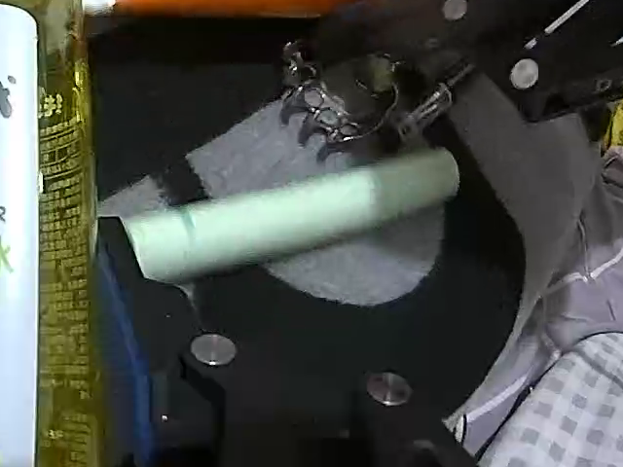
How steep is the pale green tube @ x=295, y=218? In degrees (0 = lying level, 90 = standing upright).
3 degrees
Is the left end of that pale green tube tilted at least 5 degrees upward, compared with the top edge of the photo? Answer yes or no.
no
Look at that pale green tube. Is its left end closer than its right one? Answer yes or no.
yes
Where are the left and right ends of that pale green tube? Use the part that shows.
x=127, y=258 and x=457, y=167
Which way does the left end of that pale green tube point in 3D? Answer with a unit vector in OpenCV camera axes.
(-0.81, 0.21, -0.55)
